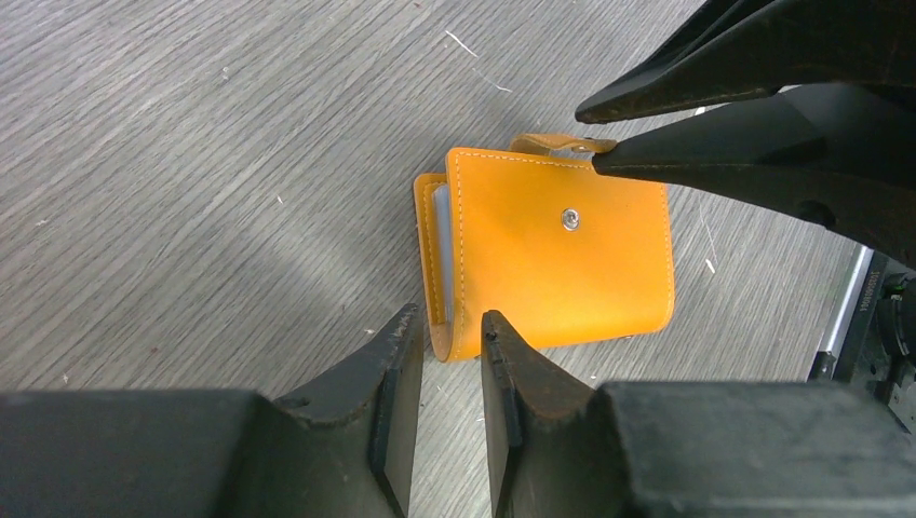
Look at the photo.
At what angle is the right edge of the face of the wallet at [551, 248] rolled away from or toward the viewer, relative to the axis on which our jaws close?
away from the viewer by 24°
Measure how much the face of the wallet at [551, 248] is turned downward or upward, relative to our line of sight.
upward by 7°
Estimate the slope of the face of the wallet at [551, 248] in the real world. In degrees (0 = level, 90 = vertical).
4°
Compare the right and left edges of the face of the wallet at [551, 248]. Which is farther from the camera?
the right edge
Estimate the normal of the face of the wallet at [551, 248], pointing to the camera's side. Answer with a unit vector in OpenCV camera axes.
[0.40, -0.08, -0.91]
